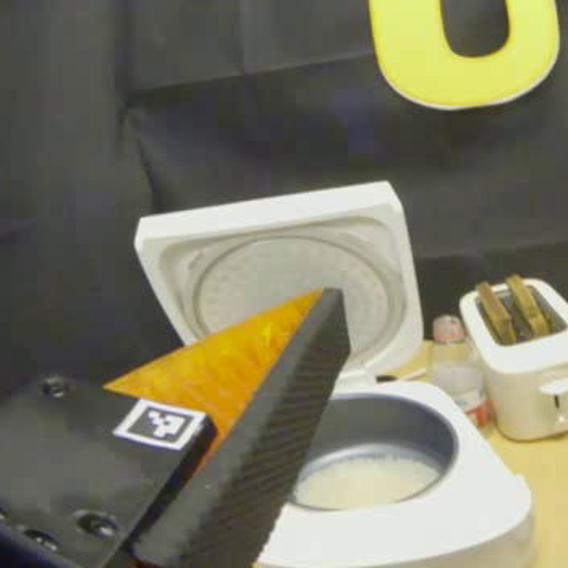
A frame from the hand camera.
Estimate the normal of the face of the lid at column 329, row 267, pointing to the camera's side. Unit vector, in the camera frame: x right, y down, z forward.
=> (0.04, 0.61, -0.79)
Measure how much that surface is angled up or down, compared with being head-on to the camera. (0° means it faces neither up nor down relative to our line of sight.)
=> 36° down
